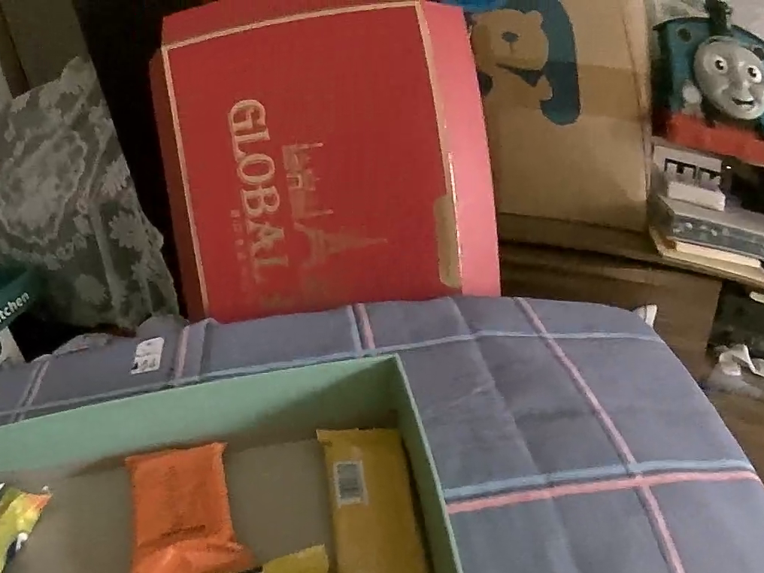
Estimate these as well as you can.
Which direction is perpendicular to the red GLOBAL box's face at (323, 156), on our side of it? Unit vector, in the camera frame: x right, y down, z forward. x=-0.09, y=0.15, z=-0.98
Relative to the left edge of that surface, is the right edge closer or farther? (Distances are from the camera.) Closer.
